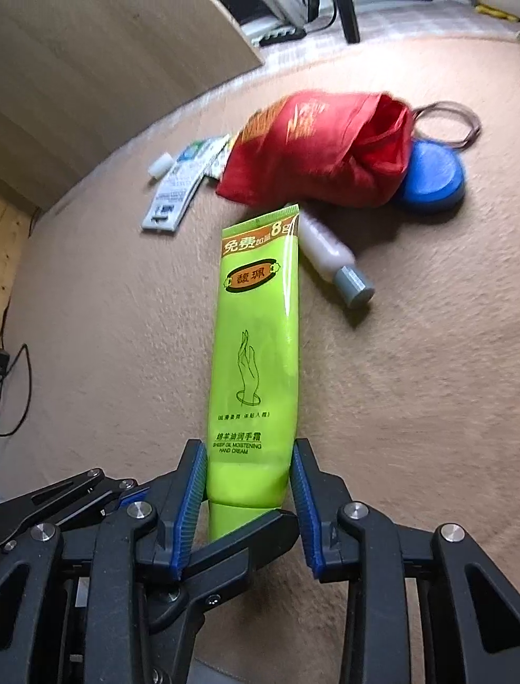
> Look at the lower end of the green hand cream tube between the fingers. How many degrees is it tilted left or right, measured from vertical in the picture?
3 degrees left
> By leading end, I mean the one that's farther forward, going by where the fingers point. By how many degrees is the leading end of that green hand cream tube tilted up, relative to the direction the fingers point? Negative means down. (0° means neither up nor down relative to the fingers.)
60
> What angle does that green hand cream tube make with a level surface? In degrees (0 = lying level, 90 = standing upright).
3 degrees
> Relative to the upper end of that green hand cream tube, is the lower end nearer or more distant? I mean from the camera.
nearer
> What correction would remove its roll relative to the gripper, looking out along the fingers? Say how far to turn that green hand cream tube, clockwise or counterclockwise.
turn it 3 degrees counterclockwise
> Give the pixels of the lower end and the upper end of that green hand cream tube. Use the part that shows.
(x=244, y=542) and (x=260, y=202)
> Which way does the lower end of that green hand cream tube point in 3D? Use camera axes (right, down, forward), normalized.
x=-0.04, y=0.94, z=-0.33
